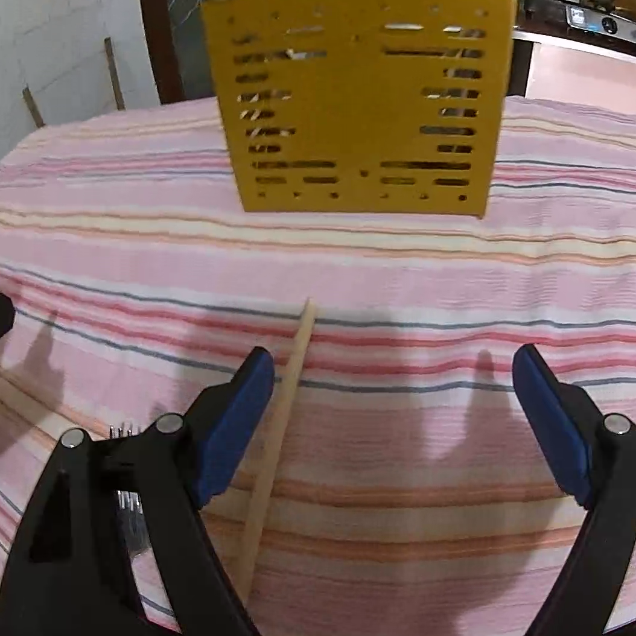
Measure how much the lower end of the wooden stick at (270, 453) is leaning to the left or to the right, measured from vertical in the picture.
left by 14°
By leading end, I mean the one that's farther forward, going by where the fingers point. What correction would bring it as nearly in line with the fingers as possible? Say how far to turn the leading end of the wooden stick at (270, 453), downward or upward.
turn it down by 29°
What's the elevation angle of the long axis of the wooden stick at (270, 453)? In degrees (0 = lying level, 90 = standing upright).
1°
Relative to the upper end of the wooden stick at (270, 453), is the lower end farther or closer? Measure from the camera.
closer
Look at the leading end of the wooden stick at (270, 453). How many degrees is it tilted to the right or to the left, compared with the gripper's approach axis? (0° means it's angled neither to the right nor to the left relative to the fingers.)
right by 8°
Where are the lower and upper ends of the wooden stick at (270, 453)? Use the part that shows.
(237, 601) and (314, 302)
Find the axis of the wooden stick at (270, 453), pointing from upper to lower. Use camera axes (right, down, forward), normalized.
x=-0.24, y=0.81, z=-0.54
